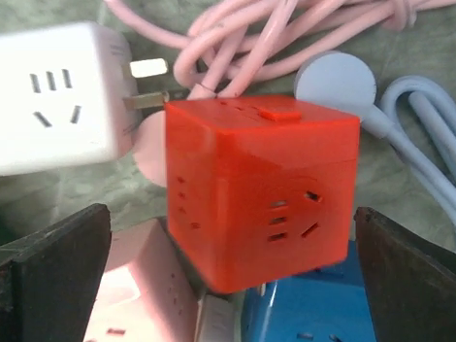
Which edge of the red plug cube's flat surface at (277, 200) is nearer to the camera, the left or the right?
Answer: Left.
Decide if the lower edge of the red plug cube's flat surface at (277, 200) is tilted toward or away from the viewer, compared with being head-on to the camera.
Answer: Away.
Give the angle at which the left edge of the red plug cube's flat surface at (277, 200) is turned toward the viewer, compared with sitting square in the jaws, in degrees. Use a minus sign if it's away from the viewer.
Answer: 25
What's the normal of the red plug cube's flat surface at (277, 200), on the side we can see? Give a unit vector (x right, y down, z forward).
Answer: (0.38, 0.26, -0.89)
